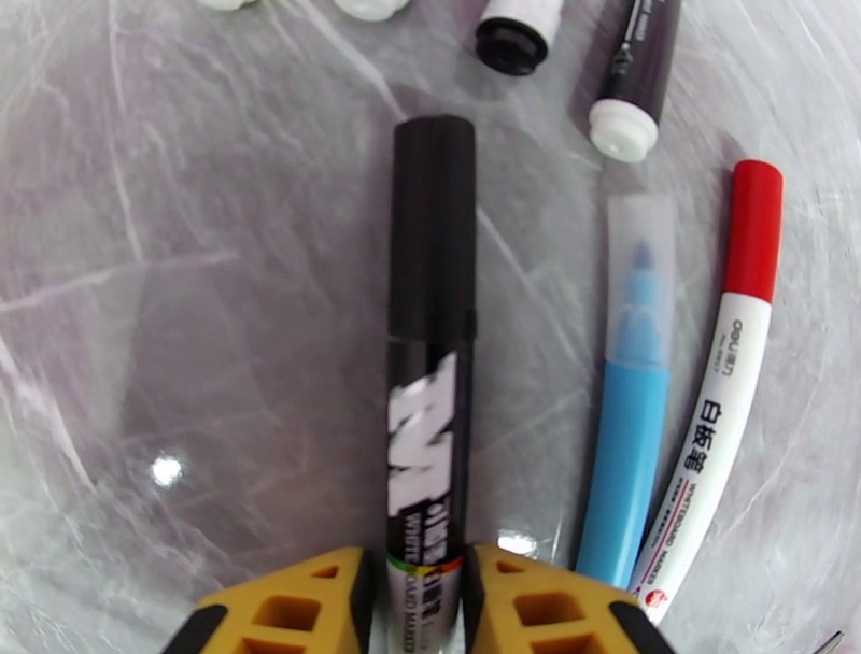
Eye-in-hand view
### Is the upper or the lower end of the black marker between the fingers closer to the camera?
the upper end

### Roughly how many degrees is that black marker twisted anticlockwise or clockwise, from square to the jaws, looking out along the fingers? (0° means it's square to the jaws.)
clockwise by 1 degree

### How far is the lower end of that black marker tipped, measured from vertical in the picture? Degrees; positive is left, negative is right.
2

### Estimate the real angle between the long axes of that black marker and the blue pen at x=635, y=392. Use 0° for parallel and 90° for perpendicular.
0 degrees

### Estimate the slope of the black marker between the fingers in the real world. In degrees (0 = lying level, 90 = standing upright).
1 degree

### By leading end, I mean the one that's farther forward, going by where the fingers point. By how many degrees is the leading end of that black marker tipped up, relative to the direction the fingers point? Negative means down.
69

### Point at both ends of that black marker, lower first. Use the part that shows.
x=420, y=653 and x=436, y=116

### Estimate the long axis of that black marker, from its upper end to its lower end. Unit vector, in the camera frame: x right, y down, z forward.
x=-0.03, y=1.00, z=0.08

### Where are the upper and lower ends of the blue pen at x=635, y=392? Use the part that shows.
x=641, y=194 and x=600, y=584

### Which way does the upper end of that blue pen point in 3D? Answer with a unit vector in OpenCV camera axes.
x=0.02, y=-1.00, z=-0.08

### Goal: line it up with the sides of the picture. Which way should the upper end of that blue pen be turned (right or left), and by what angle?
turn it left by 6 degrees

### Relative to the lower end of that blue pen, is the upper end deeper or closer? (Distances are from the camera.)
closer

